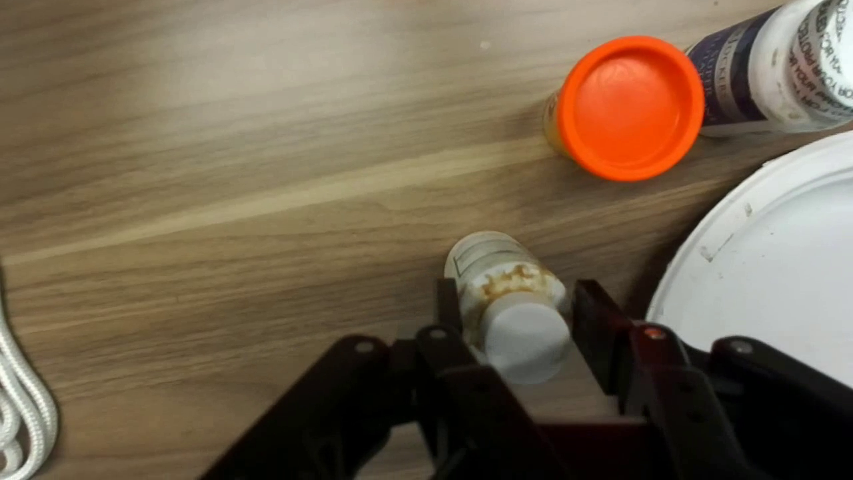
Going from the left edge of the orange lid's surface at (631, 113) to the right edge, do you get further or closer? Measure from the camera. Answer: Further
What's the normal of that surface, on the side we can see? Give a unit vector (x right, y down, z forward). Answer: [0.08, 0.16, -0.98]
